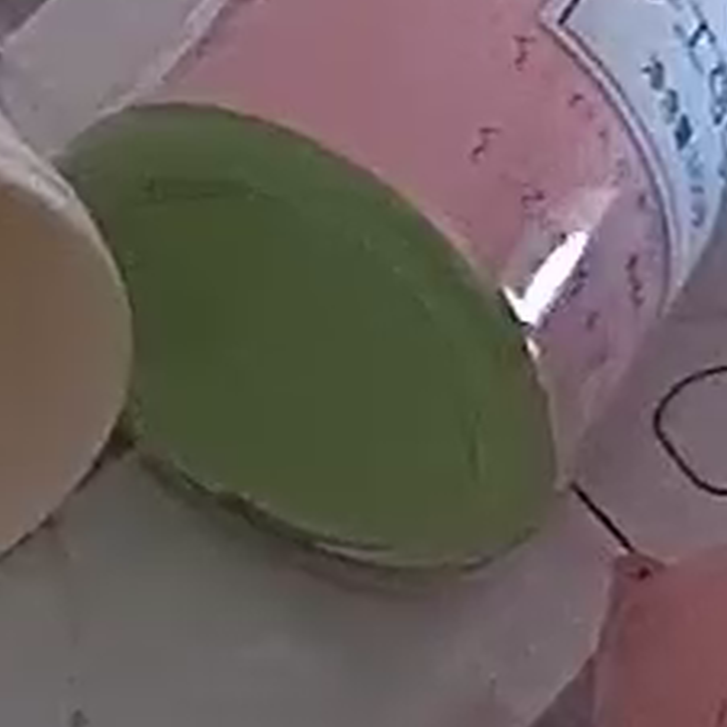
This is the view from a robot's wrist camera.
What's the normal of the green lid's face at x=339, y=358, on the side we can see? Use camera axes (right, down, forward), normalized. x=-0.39, y=0.67, z=-0.64
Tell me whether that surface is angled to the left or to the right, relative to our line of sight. To the left.
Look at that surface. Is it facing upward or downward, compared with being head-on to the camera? Downward.
